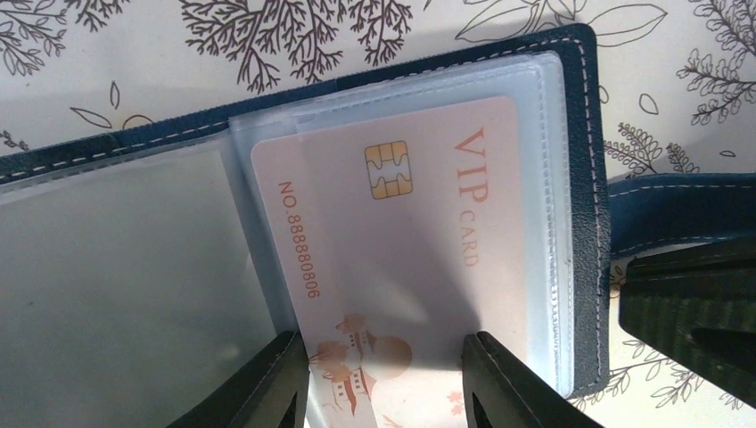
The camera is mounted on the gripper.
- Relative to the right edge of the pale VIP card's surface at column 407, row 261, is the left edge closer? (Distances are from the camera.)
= Yes.
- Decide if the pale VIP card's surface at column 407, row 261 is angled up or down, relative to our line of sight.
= Down.
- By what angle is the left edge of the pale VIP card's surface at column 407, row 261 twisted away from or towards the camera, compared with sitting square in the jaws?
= 7 degrees towards.
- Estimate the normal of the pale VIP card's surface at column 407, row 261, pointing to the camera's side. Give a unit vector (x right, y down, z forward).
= (0.11, 0.30, -0.95)
